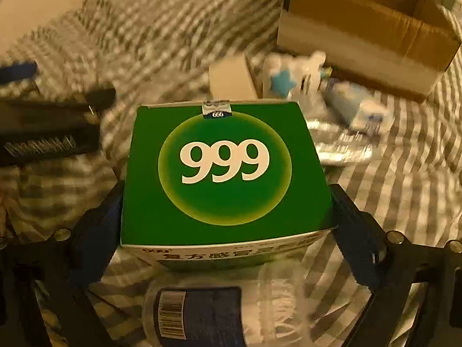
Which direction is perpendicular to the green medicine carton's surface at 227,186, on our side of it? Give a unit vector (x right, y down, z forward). [0.06, -0.42, -0.91]
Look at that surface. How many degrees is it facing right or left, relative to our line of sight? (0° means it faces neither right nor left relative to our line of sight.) 3° right
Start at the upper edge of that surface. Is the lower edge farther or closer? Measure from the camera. Closer
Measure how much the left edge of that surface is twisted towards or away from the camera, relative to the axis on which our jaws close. 3° towards
